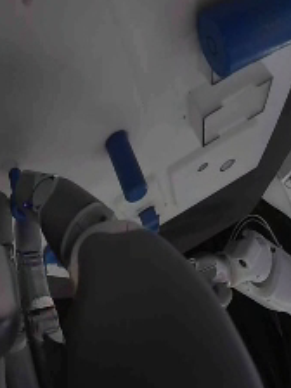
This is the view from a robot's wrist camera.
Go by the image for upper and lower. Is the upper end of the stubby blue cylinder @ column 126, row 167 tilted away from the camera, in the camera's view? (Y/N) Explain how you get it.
Ends: upper column 113, row 135; lower column 139, row 199
Axis, lower to upper (right, down, forward): x=-0.42, y=-0.85, z=0.30
Result: Y
